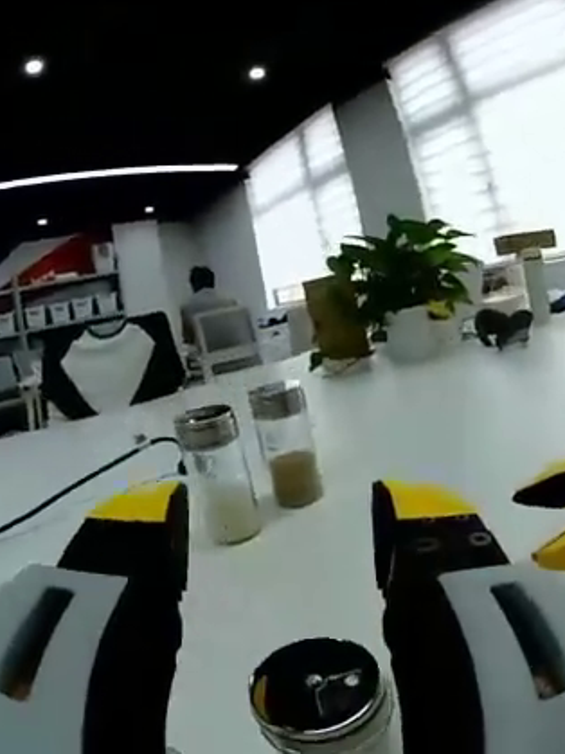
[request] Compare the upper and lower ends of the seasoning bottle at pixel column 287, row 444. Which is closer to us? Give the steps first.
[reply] Ends: upper column 274, row 382; lower column 301, row 506
Axis, lower to upper (right, down, forward): [-0.19, -0.96, -0.20]
Result: upper
